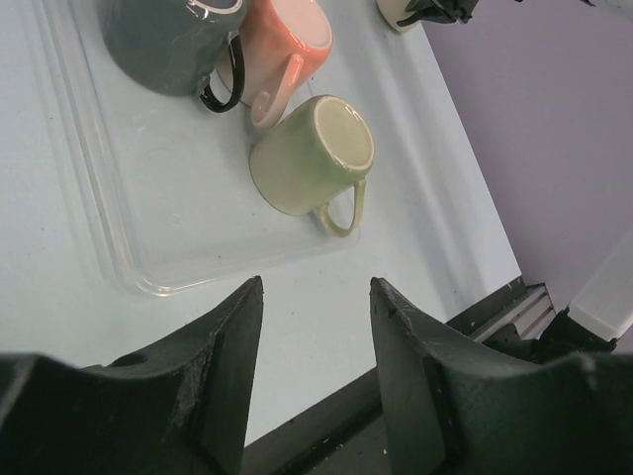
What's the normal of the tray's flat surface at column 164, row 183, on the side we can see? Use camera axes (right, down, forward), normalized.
x=0.64, y=-0.31, z=-0.70

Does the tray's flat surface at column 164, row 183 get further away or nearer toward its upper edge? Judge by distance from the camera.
Further away.

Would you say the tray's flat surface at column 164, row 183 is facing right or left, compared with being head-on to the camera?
Right.

